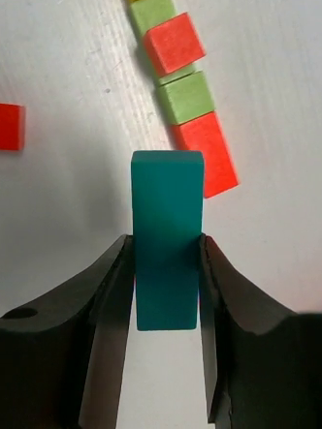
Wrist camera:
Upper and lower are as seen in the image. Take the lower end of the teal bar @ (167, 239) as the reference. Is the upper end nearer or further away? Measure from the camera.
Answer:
Nearer
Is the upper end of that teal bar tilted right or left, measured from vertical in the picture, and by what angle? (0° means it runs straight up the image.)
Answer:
1° right
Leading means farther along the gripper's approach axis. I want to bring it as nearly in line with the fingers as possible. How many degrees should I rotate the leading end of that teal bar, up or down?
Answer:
Turn it 61° down
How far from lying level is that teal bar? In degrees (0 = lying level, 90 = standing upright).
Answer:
10°
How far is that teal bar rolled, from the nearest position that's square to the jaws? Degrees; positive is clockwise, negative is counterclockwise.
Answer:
2
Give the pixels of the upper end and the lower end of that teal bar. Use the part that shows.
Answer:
(169, 150) and (165, 331)
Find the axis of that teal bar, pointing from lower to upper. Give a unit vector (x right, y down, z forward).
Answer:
[0.01, -0.91, -0.40]
